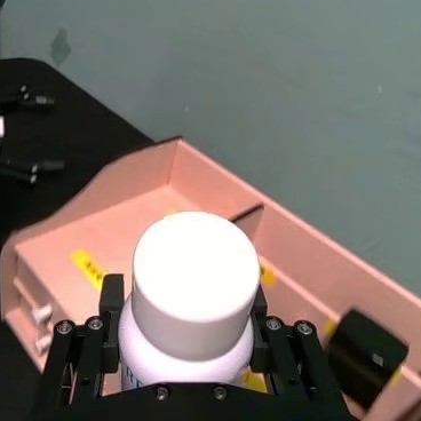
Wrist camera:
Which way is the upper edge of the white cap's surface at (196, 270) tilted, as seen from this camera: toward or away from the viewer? Away from the viewer.
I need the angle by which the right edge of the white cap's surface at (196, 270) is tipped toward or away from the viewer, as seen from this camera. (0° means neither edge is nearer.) Away from the viewer by 5 degrees.
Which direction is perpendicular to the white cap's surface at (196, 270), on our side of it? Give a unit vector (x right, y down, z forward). (0.09, -0.70, -0.70)
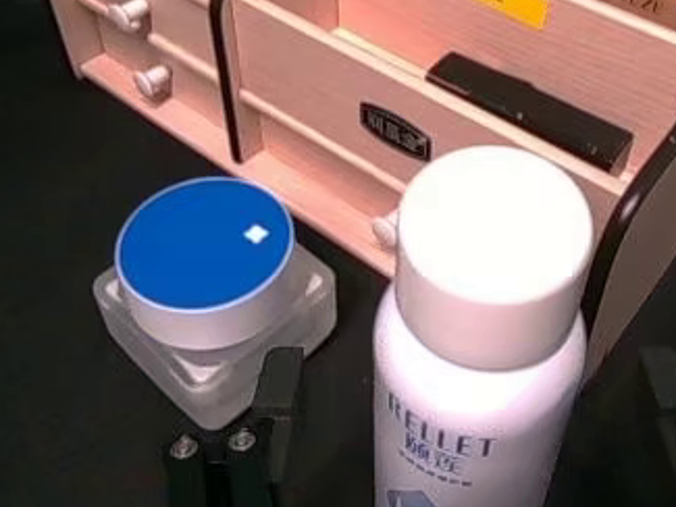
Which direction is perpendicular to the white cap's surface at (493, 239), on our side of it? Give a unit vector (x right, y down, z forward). (-0.05, -0.57, -0.82)
